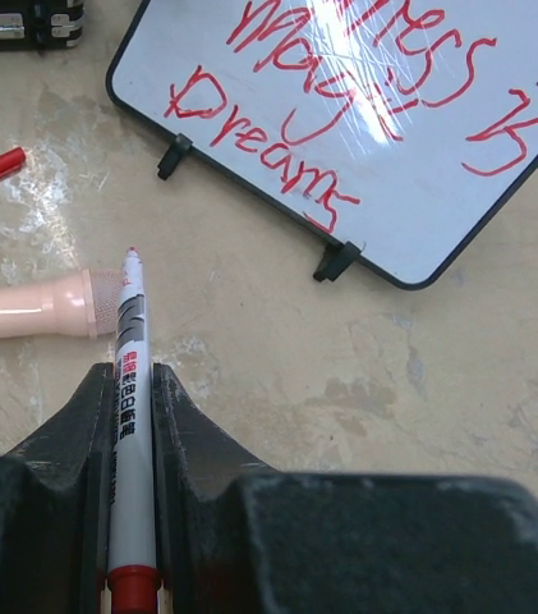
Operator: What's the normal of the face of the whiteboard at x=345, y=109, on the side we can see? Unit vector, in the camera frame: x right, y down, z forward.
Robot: (0.00, 0.26, -0.96)
